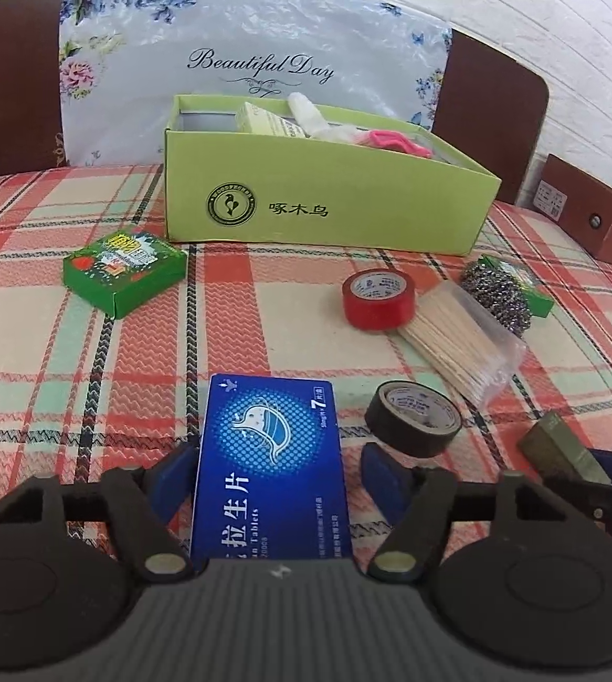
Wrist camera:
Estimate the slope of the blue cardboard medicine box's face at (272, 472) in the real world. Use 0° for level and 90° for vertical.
2 deg
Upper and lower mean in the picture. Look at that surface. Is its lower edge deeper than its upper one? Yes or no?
no
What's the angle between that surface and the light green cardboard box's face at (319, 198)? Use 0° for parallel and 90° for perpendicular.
86 deg
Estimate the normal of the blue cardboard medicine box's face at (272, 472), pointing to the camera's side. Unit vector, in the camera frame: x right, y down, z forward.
x=0.17, y=-0.74, z=-0.65
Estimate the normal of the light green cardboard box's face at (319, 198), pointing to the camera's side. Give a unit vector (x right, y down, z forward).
x=0.23, y=0.72, z=-0.66
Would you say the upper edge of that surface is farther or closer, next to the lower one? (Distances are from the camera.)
closer
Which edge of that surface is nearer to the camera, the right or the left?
the left edge
